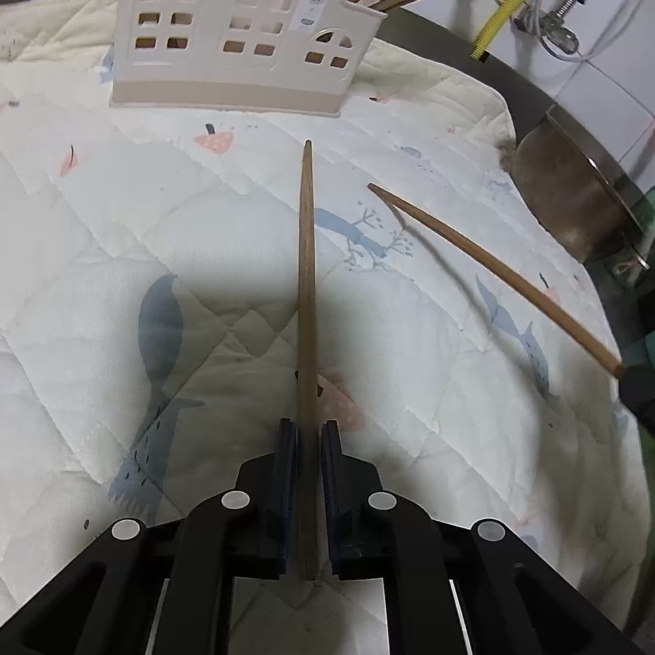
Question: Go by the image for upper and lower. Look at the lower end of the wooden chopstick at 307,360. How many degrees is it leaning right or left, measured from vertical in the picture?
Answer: 0 degrees.

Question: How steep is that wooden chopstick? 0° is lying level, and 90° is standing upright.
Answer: 1 degree.

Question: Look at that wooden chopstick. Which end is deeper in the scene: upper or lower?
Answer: Upper.

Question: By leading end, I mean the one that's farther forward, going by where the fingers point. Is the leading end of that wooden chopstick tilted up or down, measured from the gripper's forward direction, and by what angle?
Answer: 45 degrees up.

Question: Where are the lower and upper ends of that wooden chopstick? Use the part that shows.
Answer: 307,579 and 306,140

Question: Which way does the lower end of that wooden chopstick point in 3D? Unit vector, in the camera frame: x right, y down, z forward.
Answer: (0.03, 0.85, -0.52)

